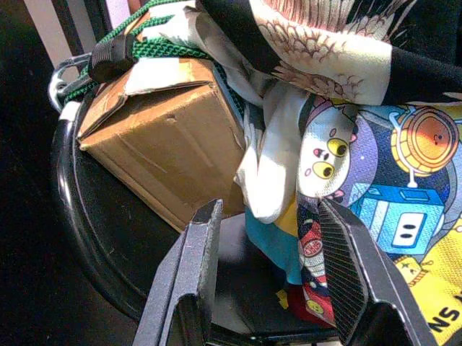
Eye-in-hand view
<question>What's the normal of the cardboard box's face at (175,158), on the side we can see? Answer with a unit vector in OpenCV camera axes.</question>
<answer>(0.12, 0.71, -0.70)</answer>
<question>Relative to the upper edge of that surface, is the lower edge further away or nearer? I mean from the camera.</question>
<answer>Further away.</answer>
